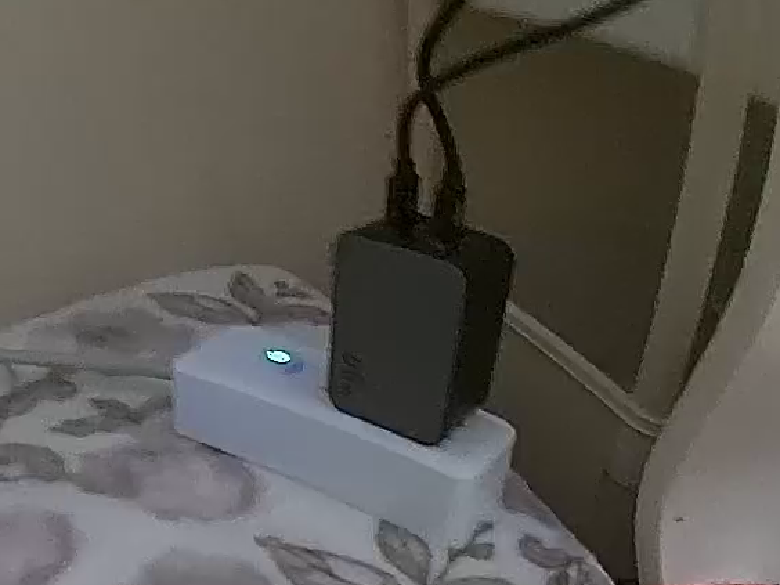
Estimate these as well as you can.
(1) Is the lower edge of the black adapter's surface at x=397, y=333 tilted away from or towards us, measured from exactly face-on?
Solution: away
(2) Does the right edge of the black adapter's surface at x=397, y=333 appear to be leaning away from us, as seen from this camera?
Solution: no
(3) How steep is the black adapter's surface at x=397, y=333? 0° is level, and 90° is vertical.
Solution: 89°
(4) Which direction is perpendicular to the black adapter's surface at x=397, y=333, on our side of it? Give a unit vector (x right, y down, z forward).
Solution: x=-0.41, y=0.31, z=-0.86
